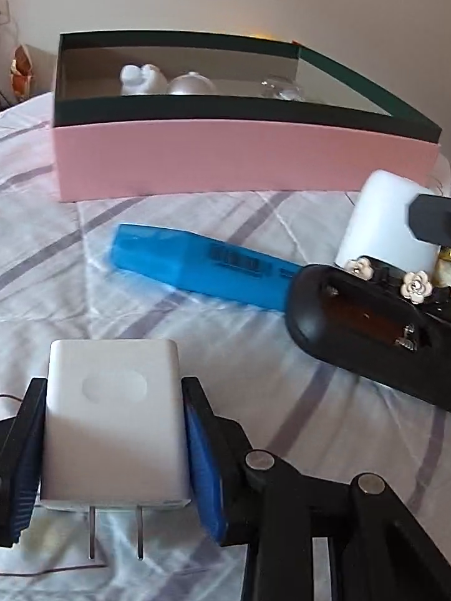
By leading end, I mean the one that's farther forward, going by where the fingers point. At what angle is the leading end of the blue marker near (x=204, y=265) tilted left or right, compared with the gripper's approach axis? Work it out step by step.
Ends: left (x=113, y=241); right (x=294, y=292)
Axis, right to left (right, down, forward): x=-0.96, y=-0.27, z=-0.12
Fingers: x=-0.29, y=-0.29, z=0.91
Result: left by 75 degrees
